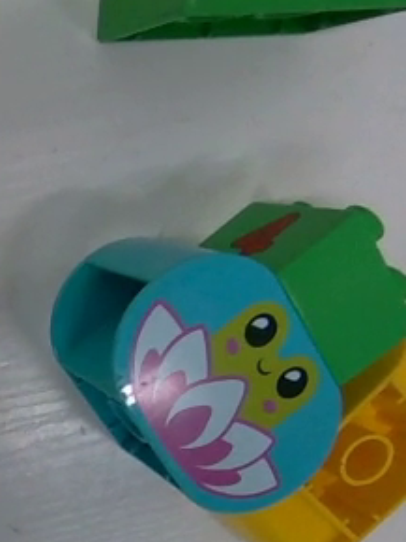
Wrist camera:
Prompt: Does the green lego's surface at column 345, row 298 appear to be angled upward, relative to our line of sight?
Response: No.

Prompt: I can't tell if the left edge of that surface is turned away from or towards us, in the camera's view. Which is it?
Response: Towards.

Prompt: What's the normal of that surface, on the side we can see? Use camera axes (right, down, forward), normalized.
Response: [0.55, 0.13, -0.82]

